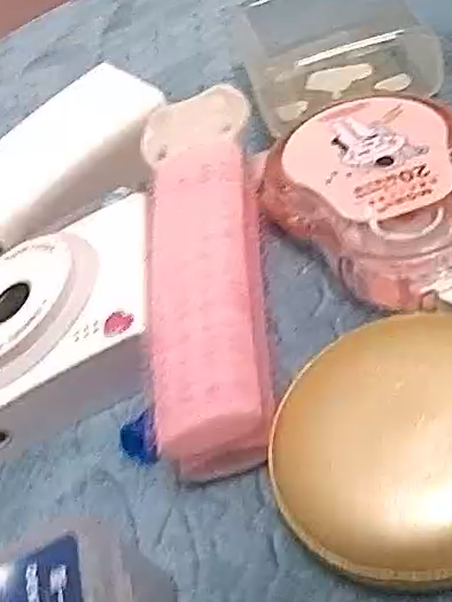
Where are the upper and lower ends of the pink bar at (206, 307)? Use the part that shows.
(206, 140) and (220, 477)
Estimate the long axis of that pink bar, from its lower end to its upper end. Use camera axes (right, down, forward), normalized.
(-0.09, -0.77, 0.63)
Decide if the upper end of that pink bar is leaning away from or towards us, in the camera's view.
Away from us.
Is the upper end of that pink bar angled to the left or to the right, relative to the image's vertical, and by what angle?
2° to the left.
